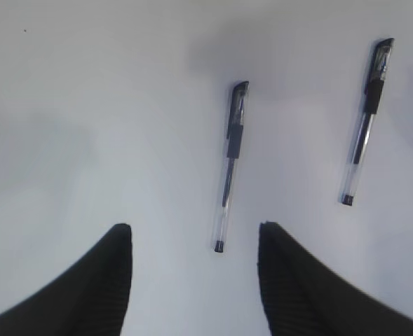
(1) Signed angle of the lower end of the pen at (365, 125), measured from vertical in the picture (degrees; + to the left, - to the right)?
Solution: 13
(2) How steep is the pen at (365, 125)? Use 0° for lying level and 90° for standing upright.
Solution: 3 deg
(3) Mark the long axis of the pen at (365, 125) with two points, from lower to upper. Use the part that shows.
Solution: (347, 205) and (385, 38)
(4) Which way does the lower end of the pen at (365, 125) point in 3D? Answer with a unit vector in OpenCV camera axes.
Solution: x=-0.20, y=0.98, z=0.07
